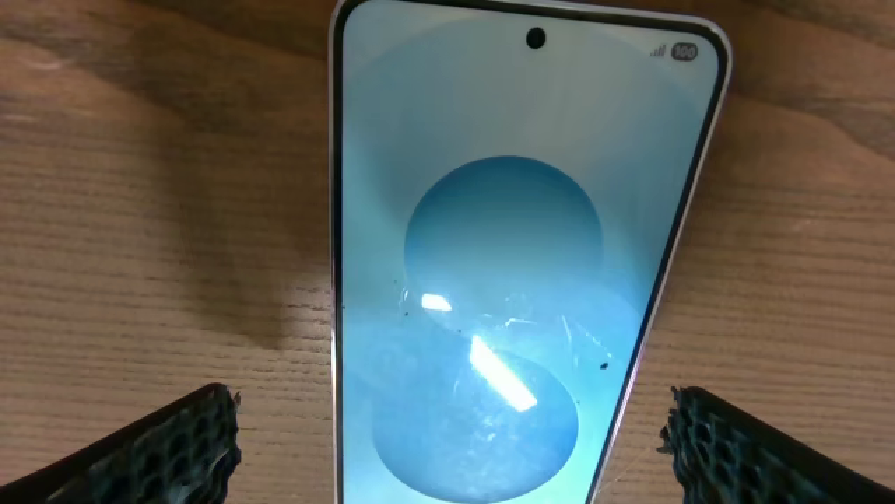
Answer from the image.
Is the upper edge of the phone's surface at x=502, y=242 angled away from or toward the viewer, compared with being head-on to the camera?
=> toward the viewer
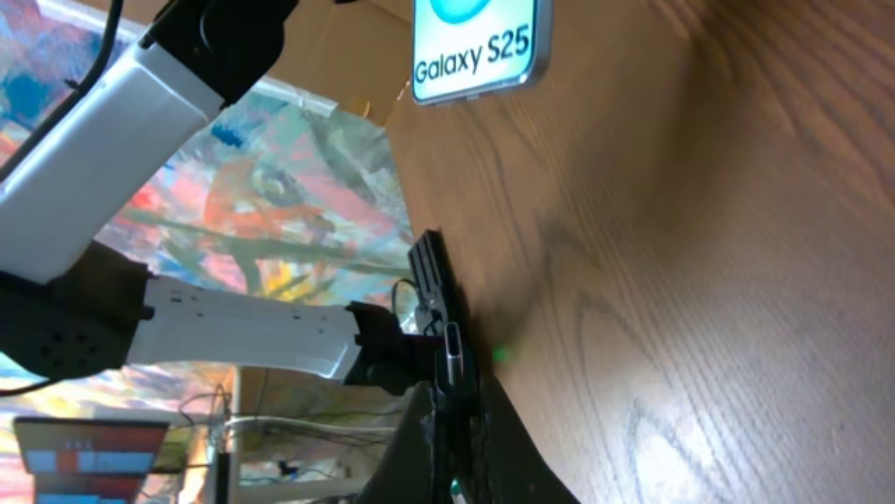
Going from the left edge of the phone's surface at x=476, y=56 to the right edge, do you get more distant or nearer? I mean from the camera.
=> nearer
